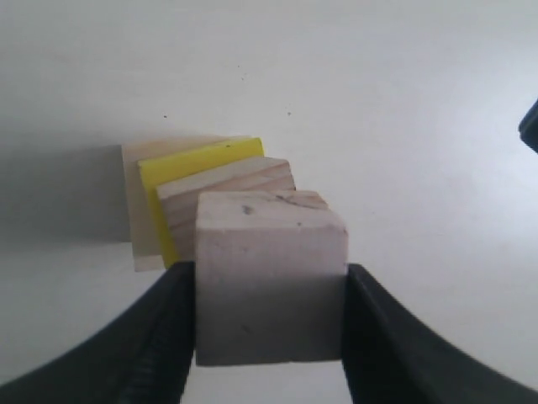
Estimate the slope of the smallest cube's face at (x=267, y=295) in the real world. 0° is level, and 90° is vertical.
13 degrees.
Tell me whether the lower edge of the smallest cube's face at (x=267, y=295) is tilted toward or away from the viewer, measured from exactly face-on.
Away.
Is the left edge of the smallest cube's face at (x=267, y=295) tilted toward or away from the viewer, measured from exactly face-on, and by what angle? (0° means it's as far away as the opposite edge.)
5 degrees toward.
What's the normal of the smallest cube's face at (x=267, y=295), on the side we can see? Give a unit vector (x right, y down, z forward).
x=0.08, y=0.12, z=-0.99
